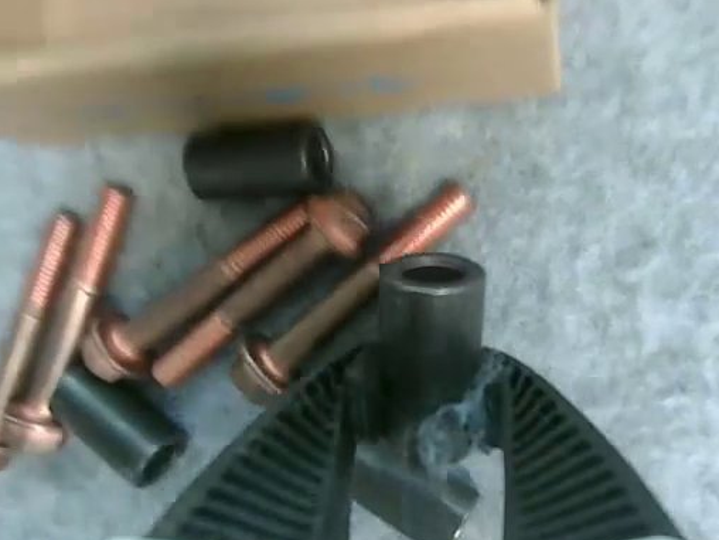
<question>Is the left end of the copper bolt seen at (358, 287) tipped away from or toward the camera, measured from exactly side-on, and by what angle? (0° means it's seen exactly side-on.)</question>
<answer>away by 16°</answer>
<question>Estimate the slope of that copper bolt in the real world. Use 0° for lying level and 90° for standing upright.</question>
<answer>3°</answer>
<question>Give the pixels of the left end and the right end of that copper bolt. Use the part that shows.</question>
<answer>(242, 392) and (464, 189)</answer>
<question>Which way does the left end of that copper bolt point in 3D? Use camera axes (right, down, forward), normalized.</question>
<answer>[-0.71, 0.66, 0.25]</answer>
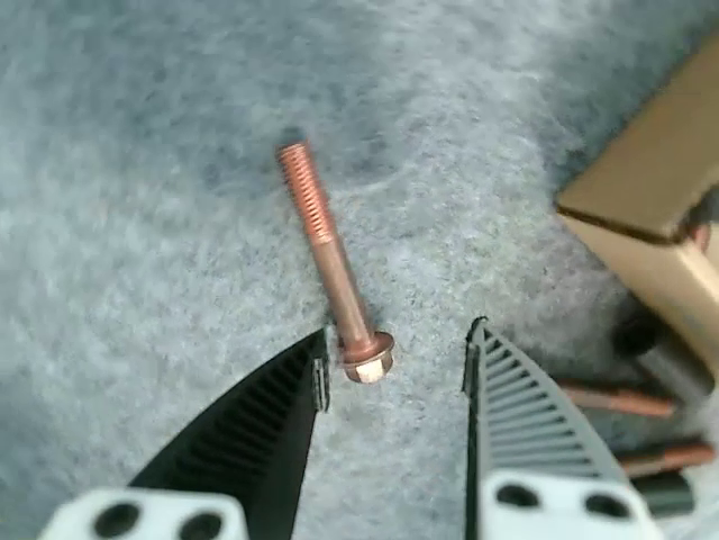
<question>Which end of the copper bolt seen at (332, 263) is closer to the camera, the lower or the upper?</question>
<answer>upper</answer>
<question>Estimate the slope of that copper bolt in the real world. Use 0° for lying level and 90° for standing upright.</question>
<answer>1°</answer>
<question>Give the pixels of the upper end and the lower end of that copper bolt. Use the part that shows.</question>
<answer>(288, 143) and (375, 381)</answer>
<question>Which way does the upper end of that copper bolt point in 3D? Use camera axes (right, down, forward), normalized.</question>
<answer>[-0.32, -0.91, -0.26]</answer>
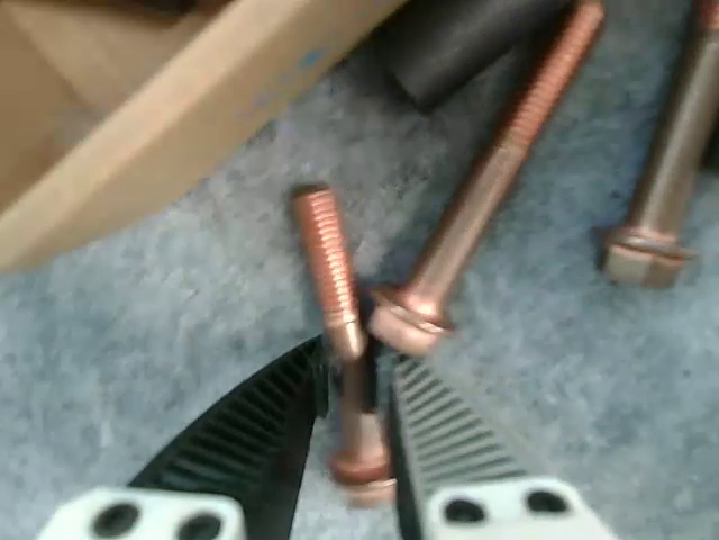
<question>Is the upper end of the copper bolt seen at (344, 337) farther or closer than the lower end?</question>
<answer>closer</answer>
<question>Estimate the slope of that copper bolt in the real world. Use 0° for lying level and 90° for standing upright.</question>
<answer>1°</answer>
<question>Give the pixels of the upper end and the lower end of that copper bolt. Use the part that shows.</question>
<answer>(316, 185) and (374, 502)</answer>
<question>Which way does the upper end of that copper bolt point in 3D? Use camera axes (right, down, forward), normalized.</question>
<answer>[-0.16, -0.95, -0.28]</answer>
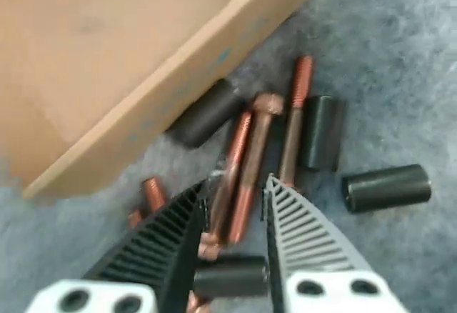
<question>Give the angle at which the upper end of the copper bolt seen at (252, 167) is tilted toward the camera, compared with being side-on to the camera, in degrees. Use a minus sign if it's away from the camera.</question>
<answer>1</answer>
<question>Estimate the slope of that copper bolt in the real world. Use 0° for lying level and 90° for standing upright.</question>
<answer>0°</answer>
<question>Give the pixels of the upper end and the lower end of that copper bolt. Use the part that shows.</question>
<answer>(269, 93) and (234, 244)</answer>
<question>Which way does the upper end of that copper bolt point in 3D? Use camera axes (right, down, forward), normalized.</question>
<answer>[0.23, -0.97, 0.00]</answer>
